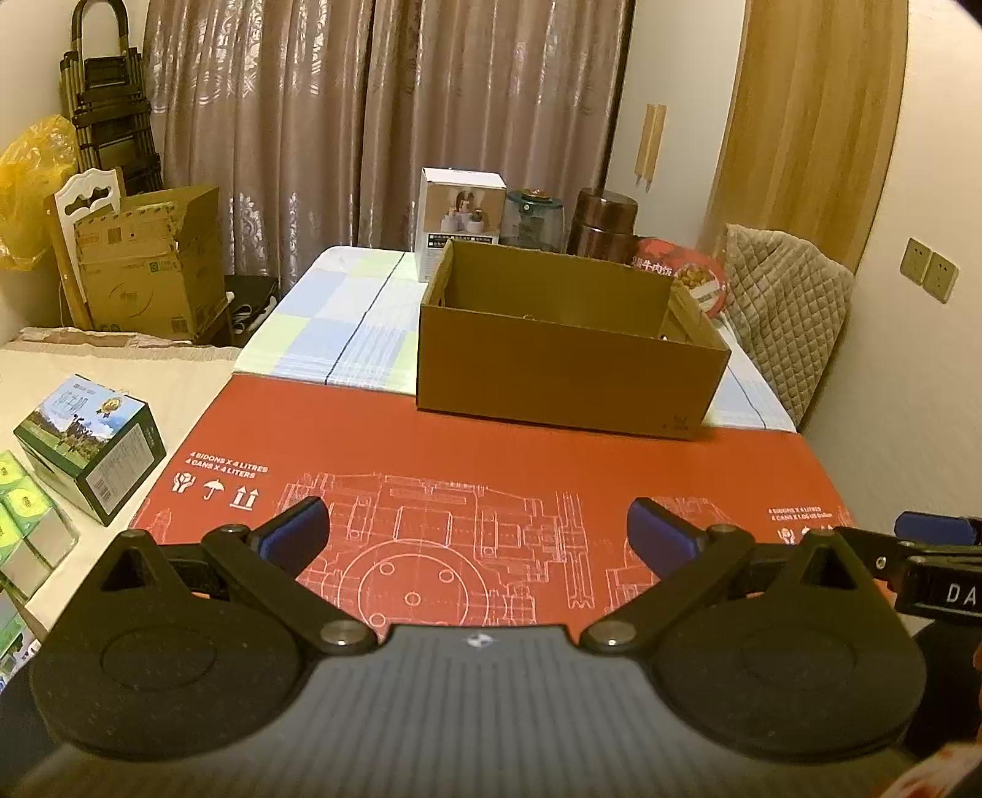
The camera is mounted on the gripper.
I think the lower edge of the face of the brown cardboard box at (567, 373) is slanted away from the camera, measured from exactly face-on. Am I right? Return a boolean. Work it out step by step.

Normal (right, down, forward): x=-0.04, y=0.62, z=-0.78
Result: true

